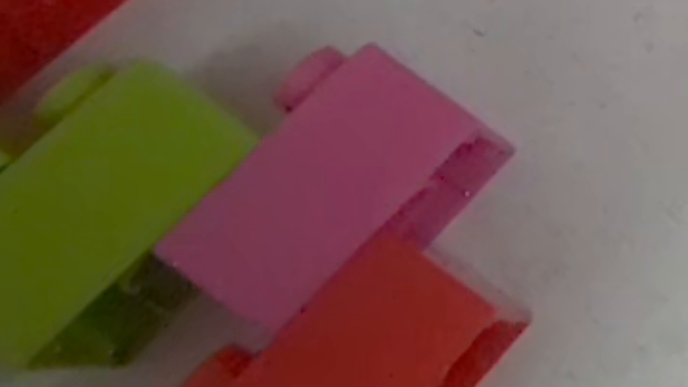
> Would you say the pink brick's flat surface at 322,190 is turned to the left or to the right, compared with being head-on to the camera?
To the left
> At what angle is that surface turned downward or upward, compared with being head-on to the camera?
Upward by 8 degrees
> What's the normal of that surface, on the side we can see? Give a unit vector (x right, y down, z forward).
x=-0.24, y=-0.13, z=-0.96
